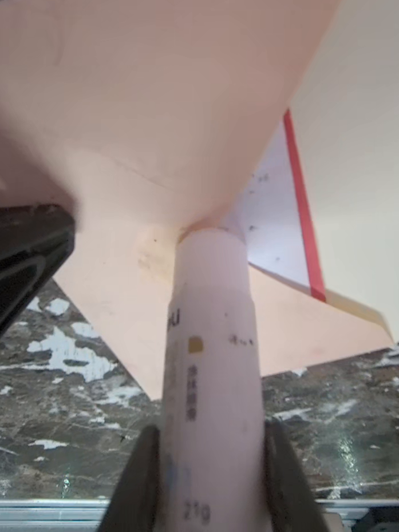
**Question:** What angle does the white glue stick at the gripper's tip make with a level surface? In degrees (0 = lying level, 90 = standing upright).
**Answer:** 84°

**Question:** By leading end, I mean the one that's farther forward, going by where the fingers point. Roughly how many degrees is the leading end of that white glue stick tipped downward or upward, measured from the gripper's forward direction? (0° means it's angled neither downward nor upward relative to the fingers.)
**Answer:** Up by 17°

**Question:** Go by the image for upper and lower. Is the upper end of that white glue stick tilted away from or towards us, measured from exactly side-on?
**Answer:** Away

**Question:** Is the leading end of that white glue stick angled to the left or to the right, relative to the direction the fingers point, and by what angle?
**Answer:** Right by 1°

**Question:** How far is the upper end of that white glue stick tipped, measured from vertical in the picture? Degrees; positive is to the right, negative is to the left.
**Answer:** 0

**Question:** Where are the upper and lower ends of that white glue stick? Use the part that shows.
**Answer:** <213, 228> and <213, 531>

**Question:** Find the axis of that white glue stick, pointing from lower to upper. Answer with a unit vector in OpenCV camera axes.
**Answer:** (0.02, -0.81, 0.58)

